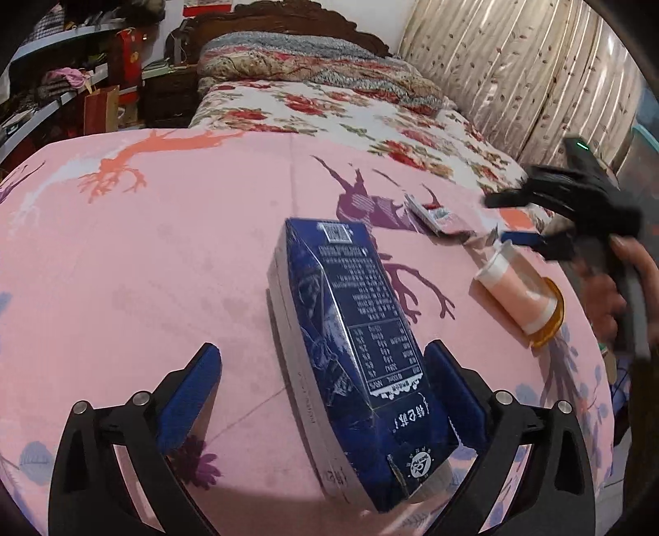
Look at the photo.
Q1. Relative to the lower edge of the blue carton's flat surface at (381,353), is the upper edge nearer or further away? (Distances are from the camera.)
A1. further away

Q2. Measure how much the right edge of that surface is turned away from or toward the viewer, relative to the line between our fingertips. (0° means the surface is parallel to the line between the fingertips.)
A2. 18° away from the viewer

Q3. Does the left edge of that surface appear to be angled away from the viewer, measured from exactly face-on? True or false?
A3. false

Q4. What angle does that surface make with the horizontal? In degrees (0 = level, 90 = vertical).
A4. 7°

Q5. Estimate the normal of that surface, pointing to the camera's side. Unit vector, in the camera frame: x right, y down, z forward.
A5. x=0.34, y=-0.56, z=-0.76

